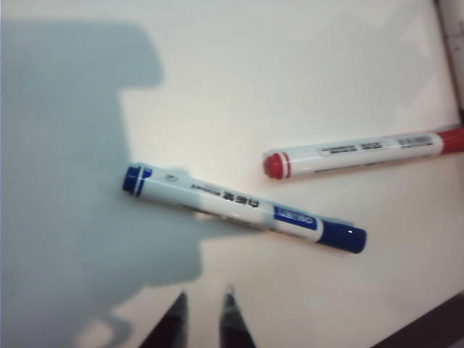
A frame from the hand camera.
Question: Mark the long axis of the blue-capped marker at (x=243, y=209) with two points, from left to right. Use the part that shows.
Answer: (x=125, y=175) and (x=365, y=244)

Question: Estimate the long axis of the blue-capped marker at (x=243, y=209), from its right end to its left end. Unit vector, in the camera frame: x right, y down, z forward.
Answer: (-0.91, -0.29, -0.28)

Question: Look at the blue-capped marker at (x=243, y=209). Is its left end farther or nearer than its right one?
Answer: nearer

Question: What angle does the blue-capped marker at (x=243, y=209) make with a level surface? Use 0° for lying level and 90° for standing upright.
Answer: 0 degrees

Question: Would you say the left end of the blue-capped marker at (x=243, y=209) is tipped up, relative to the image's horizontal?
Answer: yes

